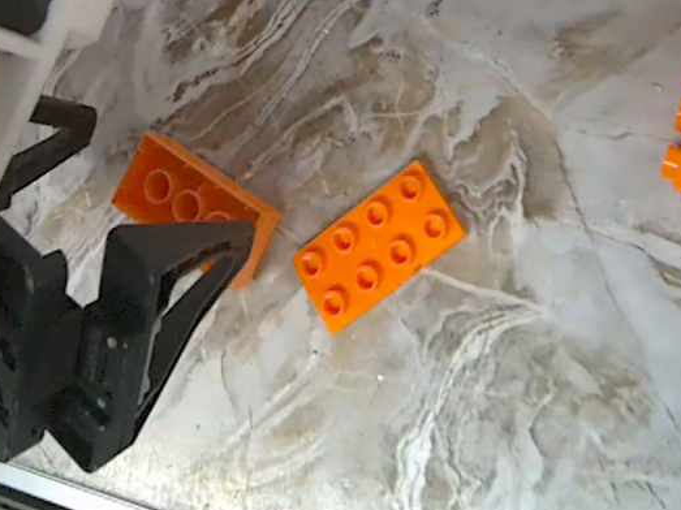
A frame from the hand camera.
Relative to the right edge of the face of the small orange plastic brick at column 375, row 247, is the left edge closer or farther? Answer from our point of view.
farther

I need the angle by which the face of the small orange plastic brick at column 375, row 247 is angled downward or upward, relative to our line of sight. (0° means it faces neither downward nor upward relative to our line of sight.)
1 deg up

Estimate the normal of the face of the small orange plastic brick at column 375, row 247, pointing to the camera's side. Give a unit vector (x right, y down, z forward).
x=-0.33, y=-0.01, z=-0.94

